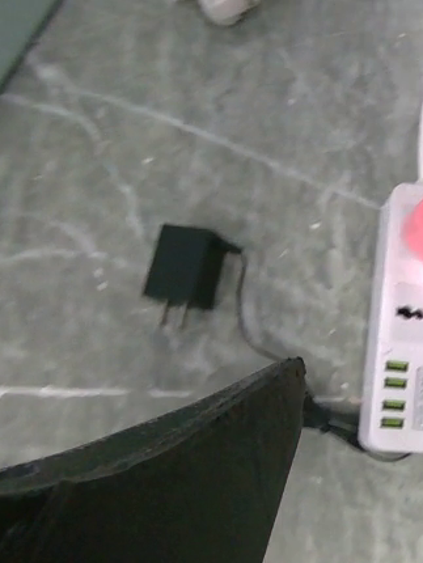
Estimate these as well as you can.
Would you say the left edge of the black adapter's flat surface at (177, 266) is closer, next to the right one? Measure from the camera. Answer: No
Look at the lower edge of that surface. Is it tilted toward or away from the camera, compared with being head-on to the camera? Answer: Toward
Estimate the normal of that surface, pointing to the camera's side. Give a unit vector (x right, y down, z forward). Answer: x=-0.40, y=-0.26, z=-0.88
